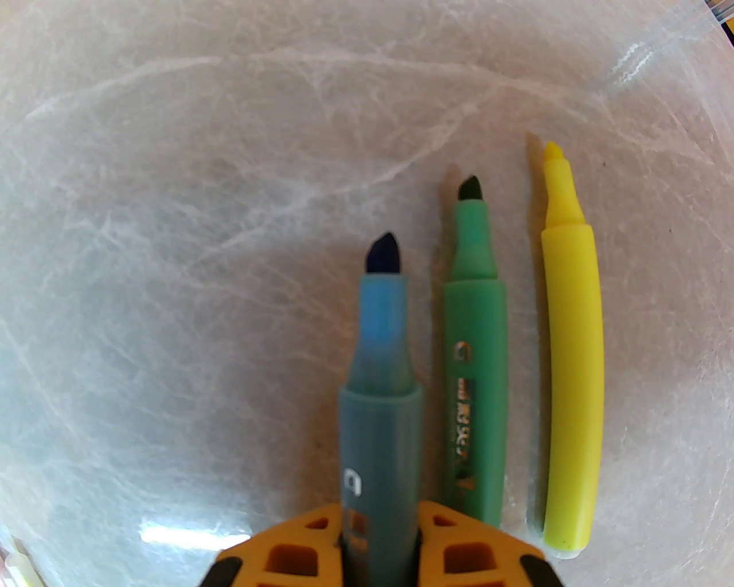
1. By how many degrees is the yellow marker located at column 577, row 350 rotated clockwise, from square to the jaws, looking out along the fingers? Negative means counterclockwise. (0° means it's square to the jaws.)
-4
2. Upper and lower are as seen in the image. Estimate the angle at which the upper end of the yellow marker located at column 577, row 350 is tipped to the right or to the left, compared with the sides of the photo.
to the left by 2°
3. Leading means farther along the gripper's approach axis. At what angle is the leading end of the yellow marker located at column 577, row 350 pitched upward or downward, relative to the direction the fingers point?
upward by 61°
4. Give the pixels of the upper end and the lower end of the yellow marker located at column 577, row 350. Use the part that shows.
column 548, row 143 and column 561, row 557
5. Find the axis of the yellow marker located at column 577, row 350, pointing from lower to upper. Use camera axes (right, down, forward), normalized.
(-0.07, -0.99, 0.08)
